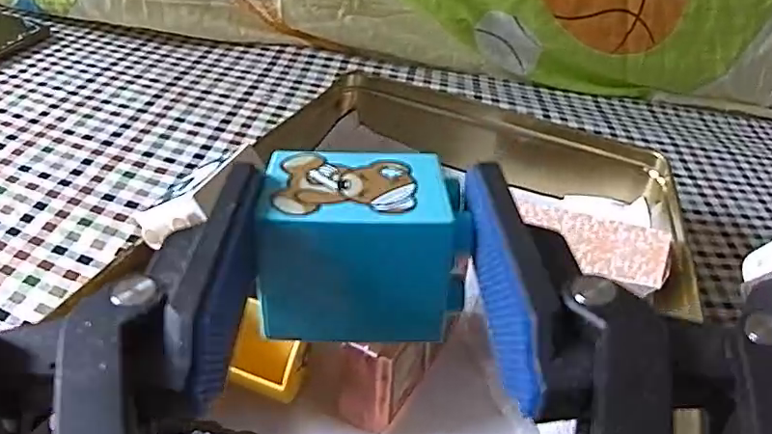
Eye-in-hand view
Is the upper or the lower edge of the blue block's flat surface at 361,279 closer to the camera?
the upper edge
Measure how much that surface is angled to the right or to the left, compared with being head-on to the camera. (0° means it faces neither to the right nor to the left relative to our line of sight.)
3 deg to the left
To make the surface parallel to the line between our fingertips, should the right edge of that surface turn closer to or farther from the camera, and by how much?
turn it 3 deg farther from the camera
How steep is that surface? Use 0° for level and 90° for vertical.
84 deg
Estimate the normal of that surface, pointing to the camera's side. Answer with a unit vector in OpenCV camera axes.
[0.00, 0.51, -0.86]
